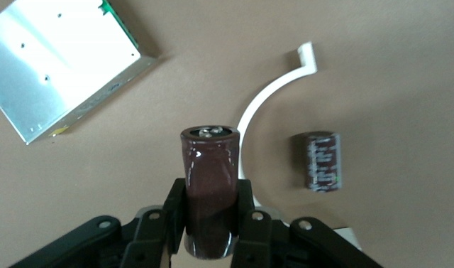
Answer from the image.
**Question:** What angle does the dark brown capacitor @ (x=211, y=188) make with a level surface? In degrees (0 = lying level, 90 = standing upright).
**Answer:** 2°.

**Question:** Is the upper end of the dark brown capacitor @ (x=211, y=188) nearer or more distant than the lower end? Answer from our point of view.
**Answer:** Nearer.

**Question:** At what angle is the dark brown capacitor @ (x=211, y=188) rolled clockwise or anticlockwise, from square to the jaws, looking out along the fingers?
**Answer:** Clockwise by 2°.

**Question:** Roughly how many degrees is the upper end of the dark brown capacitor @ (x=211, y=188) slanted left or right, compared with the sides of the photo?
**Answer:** Right by 1°.

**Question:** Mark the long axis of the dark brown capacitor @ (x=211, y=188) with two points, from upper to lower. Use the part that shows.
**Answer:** (x=212, y=125) and (x=210, y=259)

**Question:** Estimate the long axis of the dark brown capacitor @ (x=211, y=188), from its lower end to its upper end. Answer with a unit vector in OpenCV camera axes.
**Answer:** (0.02, -0.97, -0.24)

